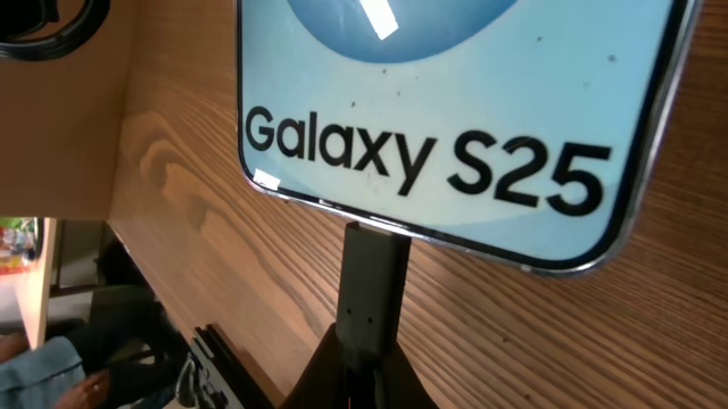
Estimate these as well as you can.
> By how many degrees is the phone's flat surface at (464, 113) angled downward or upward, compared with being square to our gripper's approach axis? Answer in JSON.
{"direction": "up", "degrees": 13}
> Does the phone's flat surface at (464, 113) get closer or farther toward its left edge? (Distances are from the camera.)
farther
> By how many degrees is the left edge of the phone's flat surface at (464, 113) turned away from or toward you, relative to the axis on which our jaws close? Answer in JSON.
{"direction": "away", "degrees": 32}
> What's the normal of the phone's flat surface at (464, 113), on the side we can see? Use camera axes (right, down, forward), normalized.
x=-0.53, y=0.17, z=-0.83
